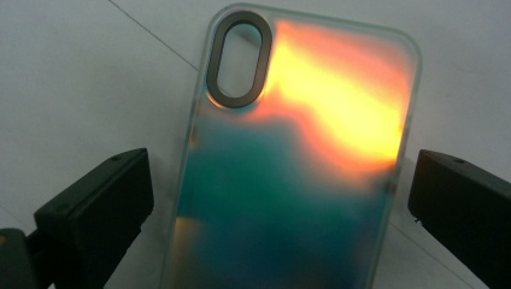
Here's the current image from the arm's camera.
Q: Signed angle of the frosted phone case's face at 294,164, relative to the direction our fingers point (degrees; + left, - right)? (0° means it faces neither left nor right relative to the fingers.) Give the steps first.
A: Normal (right, down, forward): (-0.03, 0.08, -1.00)
Fingers: (-0.01, -0.31, 0.95)
Result: 2
